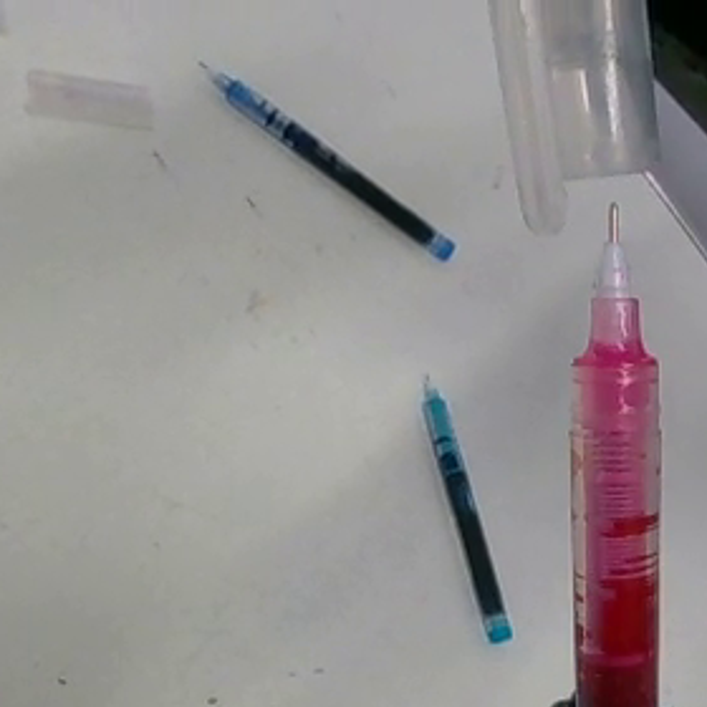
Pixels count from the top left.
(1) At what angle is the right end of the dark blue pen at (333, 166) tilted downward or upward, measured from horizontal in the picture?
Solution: 37 degrees downward
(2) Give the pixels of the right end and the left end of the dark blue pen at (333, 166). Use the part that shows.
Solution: (452, 254) and (199, 66)
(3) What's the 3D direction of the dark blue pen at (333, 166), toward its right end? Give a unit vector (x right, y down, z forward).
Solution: x=0.83, y=0.53, z=0.16
